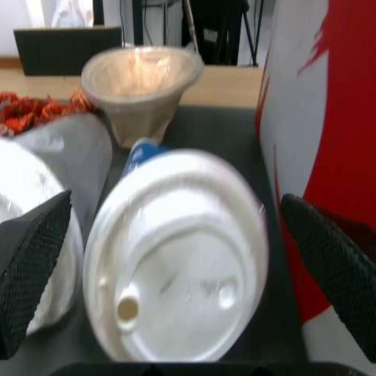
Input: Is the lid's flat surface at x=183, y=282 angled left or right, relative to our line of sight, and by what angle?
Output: Right by 17 degrees.
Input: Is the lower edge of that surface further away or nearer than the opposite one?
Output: Further away.
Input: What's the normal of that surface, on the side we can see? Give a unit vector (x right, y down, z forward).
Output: x=0.27, y=0.28, z=-0.92
